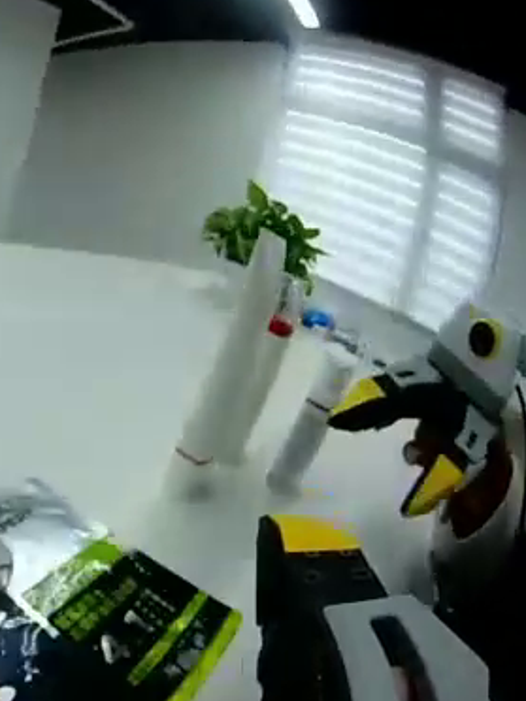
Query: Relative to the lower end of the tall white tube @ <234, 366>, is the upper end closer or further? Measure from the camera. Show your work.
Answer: Ends: upper <278, 235>; lower <178, 492>
Axis, lower to upper (right, down, forward): [0.37, -0.91, -0.20]
Result: closer
